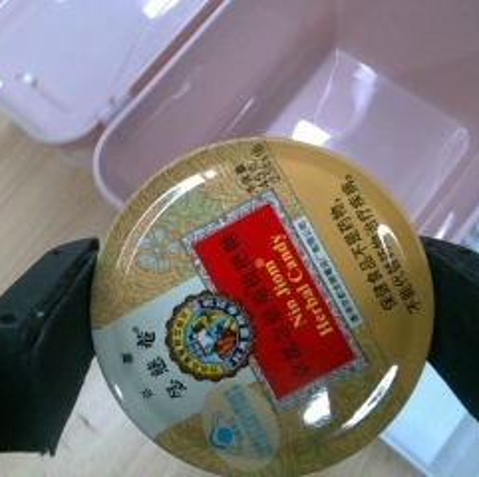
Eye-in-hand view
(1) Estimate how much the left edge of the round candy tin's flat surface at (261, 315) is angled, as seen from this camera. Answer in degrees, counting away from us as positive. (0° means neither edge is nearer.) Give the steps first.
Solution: Normal (right, down, forward): (0.03, -0.01, -1.00)
Result: -5
